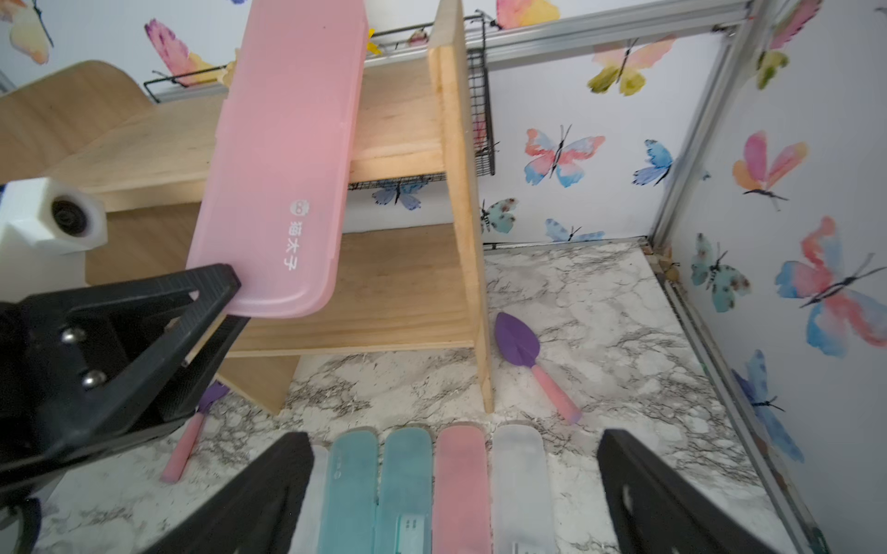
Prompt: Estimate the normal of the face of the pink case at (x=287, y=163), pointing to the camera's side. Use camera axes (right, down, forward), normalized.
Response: x=-0.04, y=-0.28, z=-0.96

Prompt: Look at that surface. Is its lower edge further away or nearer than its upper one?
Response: nearer

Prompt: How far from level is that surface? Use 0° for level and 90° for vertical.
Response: 26 degrees

